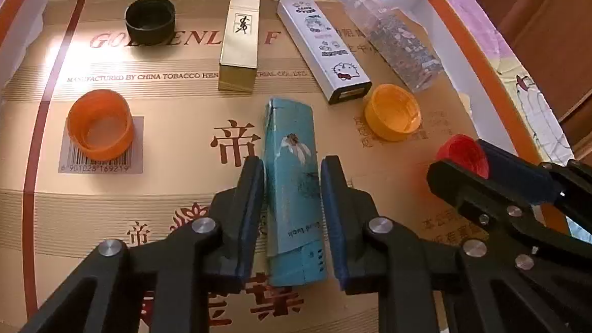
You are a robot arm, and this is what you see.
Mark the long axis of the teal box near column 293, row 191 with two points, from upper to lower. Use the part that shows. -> column 289, row 97 and column 298, row 285
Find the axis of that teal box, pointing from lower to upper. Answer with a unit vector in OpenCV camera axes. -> [-0.05, -0.93, 0.37]
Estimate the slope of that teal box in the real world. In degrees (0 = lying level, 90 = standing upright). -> 2°
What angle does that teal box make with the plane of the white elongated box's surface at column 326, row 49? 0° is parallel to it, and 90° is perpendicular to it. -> 3°
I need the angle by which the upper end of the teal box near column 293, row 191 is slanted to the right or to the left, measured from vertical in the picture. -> to the left by 3°
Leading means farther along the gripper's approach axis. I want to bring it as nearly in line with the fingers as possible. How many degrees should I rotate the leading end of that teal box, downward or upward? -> turn it downward by 38°
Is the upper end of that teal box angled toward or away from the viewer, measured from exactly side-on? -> away from the viewer
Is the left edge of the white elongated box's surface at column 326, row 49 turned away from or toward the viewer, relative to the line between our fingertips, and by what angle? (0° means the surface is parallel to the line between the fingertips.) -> toward the viewer by 11°
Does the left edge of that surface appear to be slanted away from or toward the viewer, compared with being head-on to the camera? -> toward the viewer
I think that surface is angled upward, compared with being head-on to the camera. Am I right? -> yep
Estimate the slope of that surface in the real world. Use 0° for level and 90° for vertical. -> 2°
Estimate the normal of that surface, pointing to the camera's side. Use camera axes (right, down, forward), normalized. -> [0.20, -0.42, -0.88]
